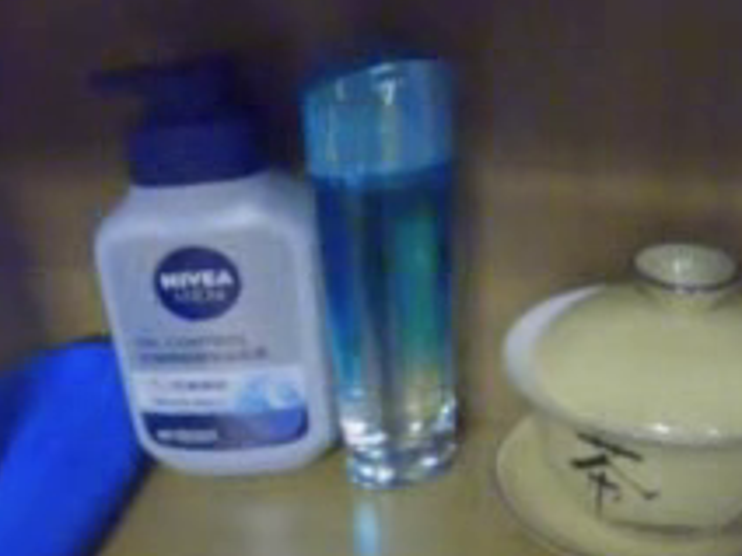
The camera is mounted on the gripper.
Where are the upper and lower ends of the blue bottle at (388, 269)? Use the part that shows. (375, 57) and (407, 484)
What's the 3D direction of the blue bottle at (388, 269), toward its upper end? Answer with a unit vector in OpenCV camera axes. (-0.08, -0.87, -0.49)
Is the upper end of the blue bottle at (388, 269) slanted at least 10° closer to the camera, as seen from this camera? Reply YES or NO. YES
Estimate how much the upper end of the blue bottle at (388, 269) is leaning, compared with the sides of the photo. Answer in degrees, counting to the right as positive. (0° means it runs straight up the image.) -4
